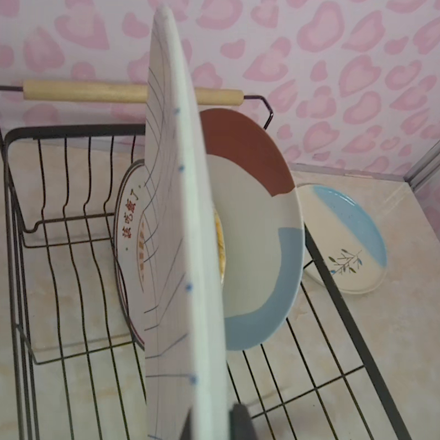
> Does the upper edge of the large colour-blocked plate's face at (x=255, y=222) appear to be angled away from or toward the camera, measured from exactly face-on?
Toward
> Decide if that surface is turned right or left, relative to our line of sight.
Left
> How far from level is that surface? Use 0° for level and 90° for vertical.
77 deg
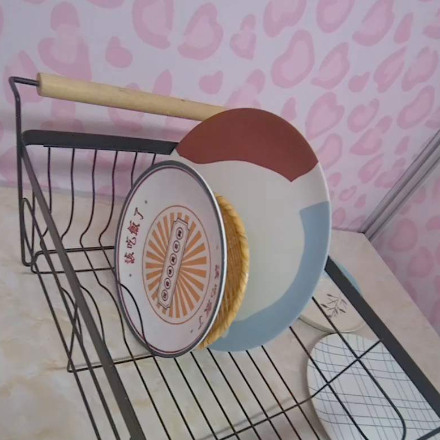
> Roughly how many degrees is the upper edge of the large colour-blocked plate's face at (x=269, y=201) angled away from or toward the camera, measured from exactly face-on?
Away by 6 deg
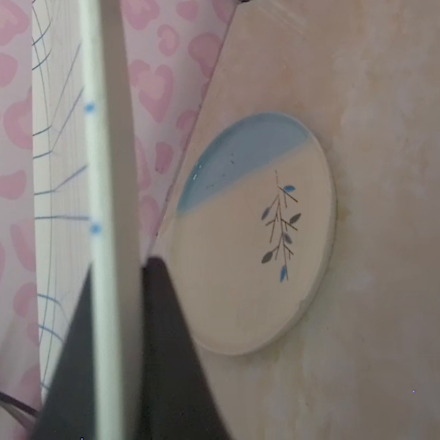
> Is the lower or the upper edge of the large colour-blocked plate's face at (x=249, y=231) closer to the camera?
Lower
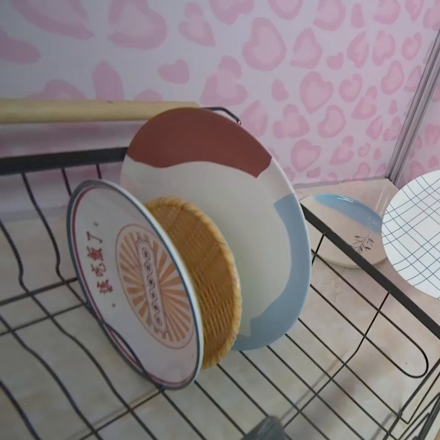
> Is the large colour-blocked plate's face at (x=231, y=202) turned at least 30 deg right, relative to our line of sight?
No
